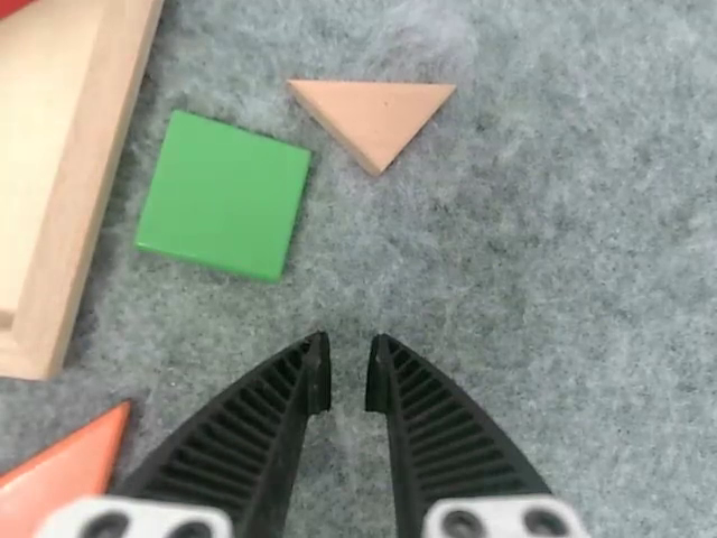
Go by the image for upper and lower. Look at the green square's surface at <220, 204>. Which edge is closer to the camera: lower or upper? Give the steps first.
Normal (right, down, forward): (0.24, -0.08, -0.97)
Result: the lower edge
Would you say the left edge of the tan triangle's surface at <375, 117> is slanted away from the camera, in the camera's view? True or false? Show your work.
Normal (right, down, forward): (0.23, -0.07, -0.97)
Result: false
